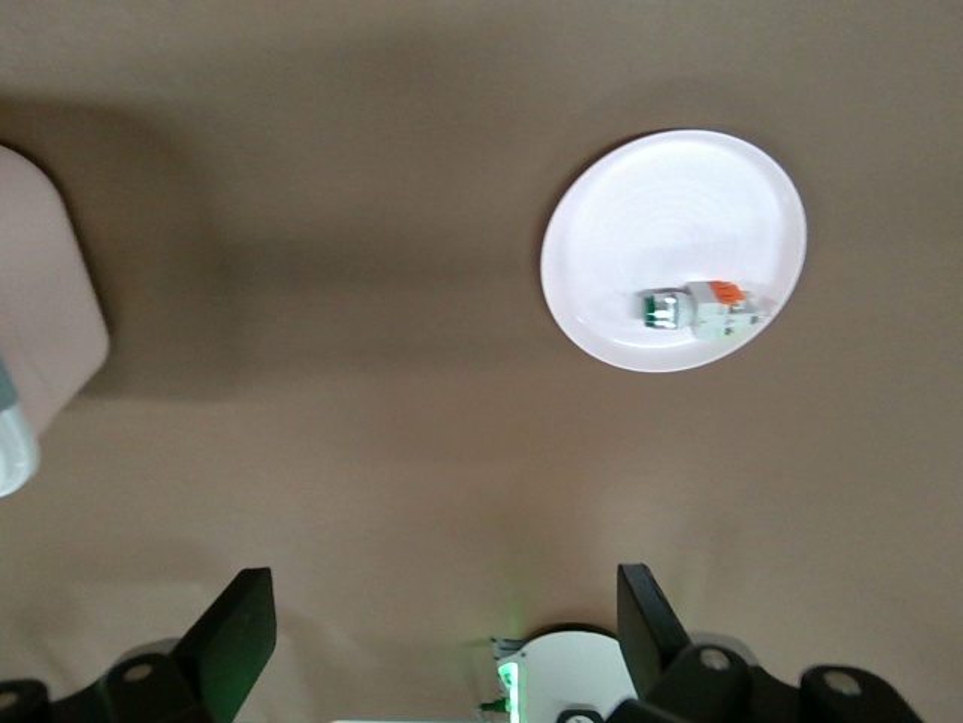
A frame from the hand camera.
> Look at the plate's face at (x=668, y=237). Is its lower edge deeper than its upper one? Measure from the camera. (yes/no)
yes
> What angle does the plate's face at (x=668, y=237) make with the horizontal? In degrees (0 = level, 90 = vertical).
0 deg
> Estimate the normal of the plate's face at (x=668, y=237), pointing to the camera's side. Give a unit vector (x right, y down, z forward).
(-0.07, 0.53, -0.85)
